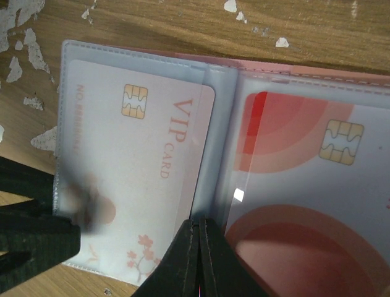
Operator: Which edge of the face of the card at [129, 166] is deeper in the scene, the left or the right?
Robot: left
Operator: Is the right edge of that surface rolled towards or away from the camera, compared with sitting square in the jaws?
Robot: towards
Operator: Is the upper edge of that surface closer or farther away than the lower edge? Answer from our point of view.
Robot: closer
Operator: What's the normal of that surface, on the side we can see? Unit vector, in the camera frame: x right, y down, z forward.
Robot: x=-0.21, y=0.20, z=-0.96
